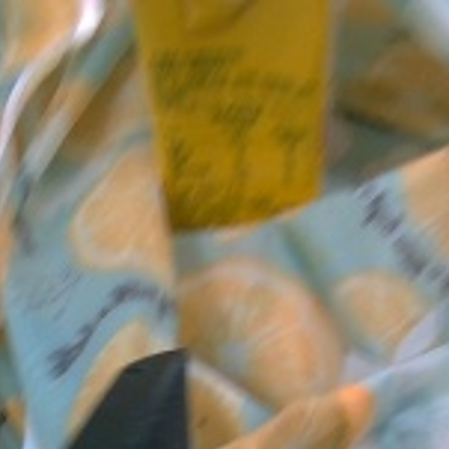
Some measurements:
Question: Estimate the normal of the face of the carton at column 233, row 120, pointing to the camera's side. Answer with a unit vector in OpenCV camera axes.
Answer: x=-0.02, y=0.68, z=-0.73

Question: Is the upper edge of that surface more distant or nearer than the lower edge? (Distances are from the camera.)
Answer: nearer

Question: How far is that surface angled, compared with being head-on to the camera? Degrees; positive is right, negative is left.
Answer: -1

